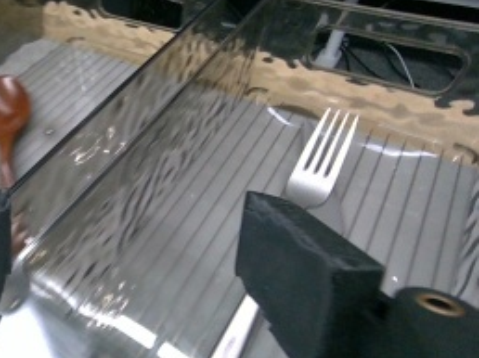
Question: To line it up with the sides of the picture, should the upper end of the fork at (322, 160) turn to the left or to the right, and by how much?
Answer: Turn it 26° left.

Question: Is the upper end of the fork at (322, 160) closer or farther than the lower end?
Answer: Farther.

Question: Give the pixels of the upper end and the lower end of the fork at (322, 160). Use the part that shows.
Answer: (346, 112) and (300, 205)

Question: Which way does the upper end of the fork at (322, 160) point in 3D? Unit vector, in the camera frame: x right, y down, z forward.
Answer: [0.37, -0.61, 0.70]

